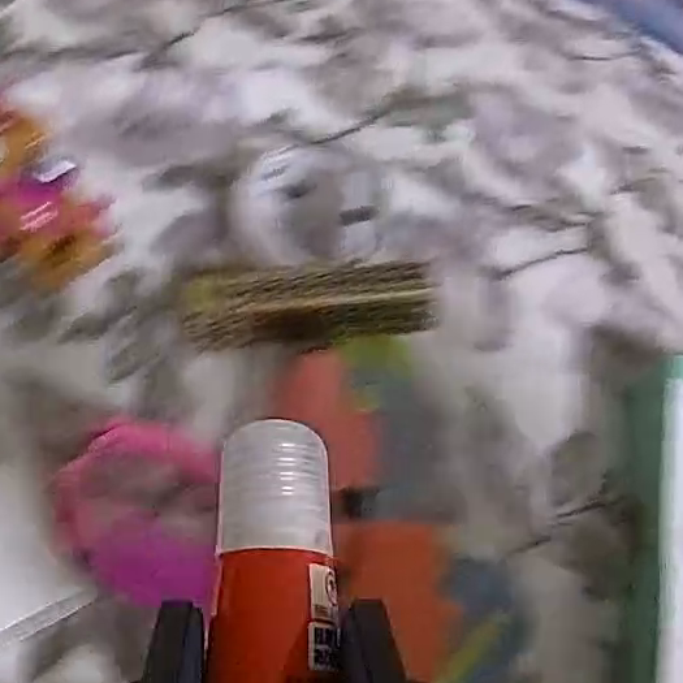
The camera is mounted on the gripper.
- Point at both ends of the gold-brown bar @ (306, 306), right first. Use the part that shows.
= (435, 299) and (177, 315)
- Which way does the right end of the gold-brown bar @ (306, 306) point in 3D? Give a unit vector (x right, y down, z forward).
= (1.00, -0.06, 0.07)
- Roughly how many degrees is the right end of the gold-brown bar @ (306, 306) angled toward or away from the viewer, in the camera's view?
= away by 2°
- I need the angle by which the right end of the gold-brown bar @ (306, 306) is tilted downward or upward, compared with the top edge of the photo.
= up by 4°
